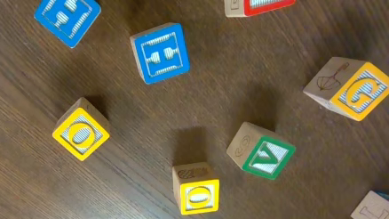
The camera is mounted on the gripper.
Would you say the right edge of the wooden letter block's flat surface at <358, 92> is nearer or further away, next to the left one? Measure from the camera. further away
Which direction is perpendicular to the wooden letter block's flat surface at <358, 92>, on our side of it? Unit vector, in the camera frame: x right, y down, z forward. [0.23, 0.28, -0.93]
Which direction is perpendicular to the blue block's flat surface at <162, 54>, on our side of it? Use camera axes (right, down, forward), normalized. [0.27, 0.26, -0.93]
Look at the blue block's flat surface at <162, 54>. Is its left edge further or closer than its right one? closer
